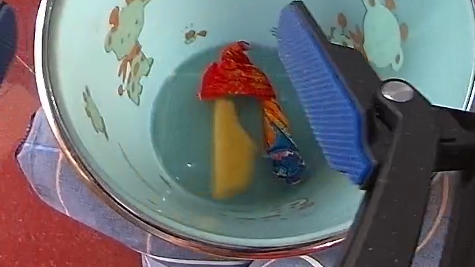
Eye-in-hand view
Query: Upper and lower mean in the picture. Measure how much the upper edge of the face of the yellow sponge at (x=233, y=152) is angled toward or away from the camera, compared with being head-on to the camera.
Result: away by 13 degrees
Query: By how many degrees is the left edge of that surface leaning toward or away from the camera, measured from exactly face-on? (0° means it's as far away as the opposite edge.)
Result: toward by 7 degrees
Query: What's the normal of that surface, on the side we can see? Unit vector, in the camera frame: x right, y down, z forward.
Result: x=0.12, y=-0.27, z=-0.96
